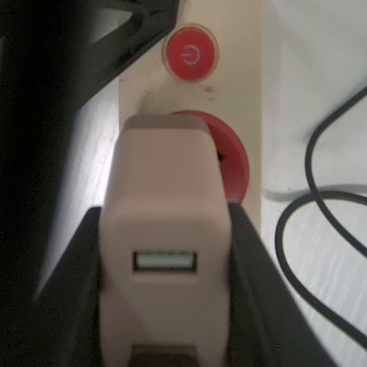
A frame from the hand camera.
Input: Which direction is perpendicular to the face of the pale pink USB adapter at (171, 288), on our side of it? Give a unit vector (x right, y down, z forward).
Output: (0.07, 0.36, -0.93)
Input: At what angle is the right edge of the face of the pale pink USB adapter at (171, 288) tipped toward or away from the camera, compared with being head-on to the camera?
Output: 3° away from the camera
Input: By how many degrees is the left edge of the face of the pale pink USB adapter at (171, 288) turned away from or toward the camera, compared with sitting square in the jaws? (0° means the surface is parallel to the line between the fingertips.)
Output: 1° toward the camera
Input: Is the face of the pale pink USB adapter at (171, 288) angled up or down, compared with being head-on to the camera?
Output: Down
